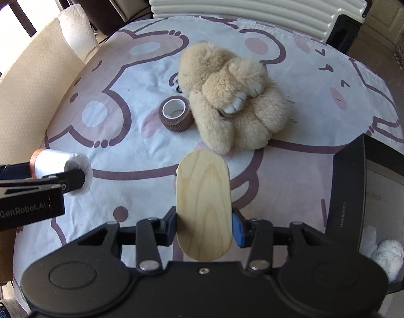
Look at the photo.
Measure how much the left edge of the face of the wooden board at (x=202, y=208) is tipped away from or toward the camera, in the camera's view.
2° away
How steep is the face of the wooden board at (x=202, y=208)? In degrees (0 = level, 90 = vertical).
4°
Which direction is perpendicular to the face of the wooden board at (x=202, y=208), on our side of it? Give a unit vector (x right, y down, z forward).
x=-0.04, y=-0.30, z=-0.95
